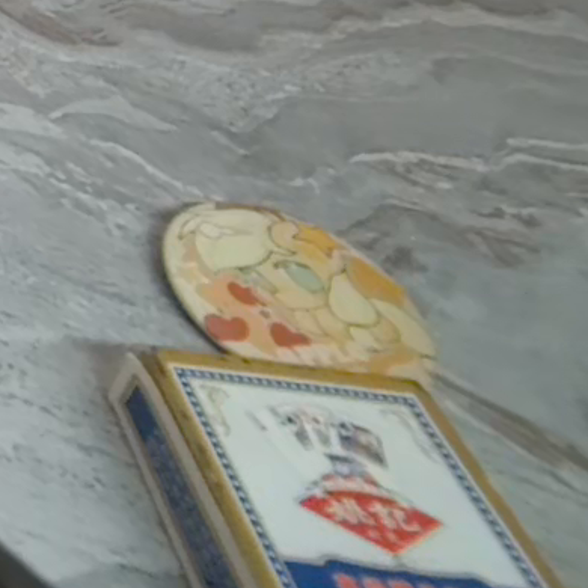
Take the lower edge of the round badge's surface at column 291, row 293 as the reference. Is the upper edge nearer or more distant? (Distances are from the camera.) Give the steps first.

Normal (right, down, forward): (0.48, -0.62, -0.62)
Result: More distant

